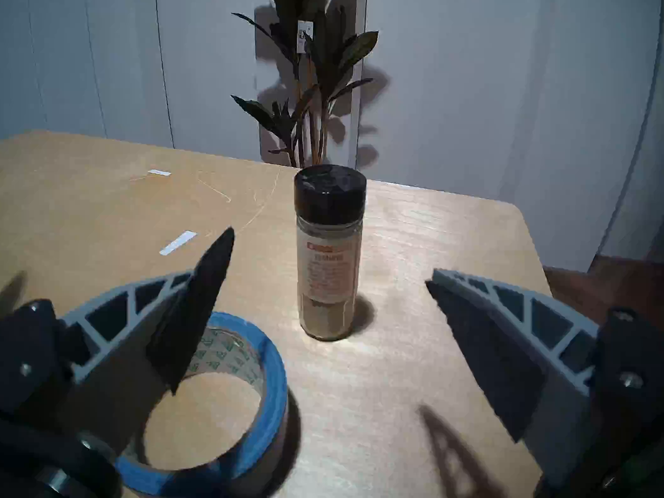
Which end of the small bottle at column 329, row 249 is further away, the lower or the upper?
lower
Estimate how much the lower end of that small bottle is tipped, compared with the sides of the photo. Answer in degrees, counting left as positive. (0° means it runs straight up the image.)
2
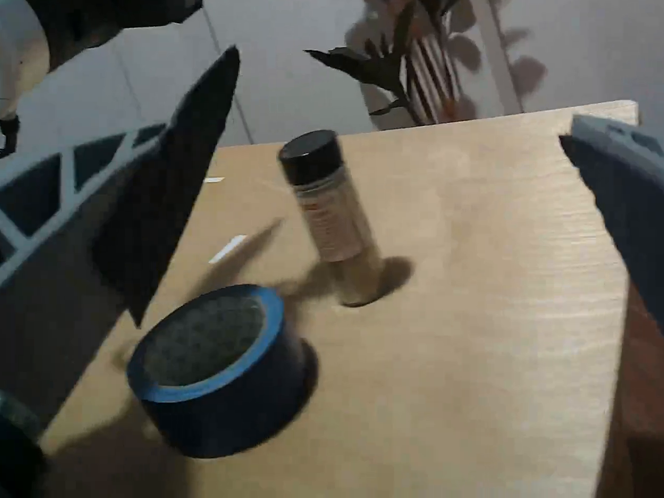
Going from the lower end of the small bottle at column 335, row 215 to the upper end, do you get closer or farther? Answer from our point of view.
closer
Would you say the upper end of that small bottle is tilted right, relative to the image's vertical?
nope
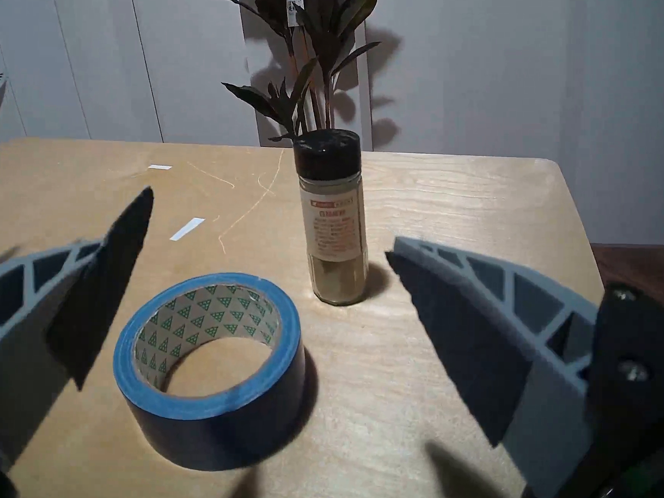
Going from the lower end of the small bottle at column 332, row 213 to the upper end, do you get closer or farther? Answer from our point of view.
closer
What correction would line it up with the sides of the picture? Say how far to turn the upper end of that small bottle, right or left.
turn it right by 5 degrees
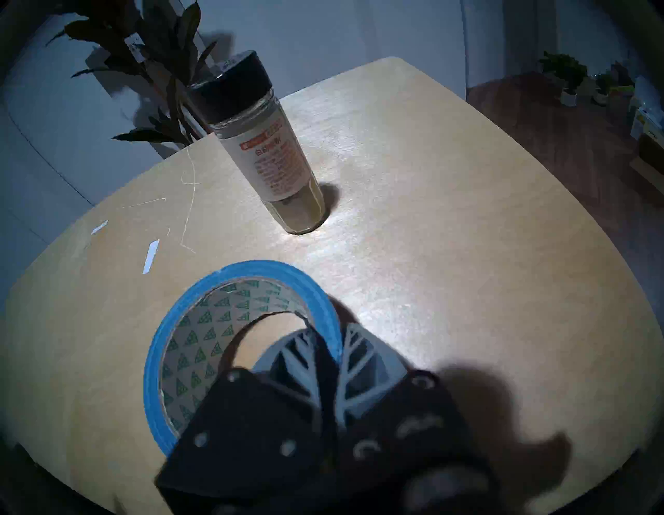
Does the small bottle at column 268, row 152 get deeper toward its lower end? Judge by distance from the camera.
yep
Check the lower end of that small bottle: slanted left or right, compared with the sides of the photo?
right
